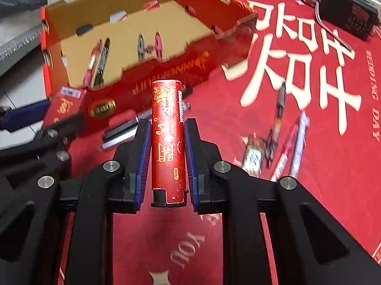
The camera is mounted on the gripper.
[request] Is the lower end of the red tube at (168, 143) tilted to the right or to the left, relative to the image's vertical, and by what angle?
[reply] 1 degree right
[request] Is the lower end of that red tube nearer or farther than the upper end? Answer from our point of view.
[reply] nearer
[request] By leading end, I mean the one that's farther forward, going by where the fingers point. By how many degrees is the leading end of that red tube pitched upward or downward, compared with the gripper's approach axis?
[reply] 42 degrees up
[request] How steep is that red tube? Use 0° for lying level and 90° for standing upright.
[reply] 10 degrees
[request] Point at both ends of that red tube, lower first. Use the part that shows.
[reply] (168, 206) and (167, 79)
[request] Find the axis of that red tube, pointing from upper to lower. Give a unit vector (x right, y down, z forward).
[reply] [0.05, 0.97, -0.23]
